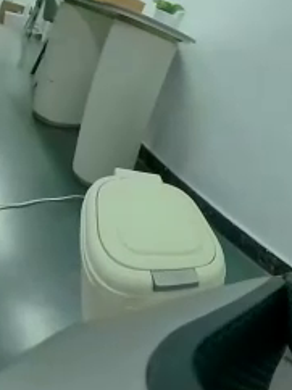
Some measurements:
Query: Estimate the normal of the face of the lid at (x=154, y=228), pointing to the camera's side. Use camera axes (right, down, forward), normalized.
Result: x=0.24, y=-0.84, z=-0.49
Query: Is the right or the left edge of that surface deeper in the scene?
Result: Right.
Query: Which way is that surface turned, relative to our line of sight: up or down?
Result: Up.
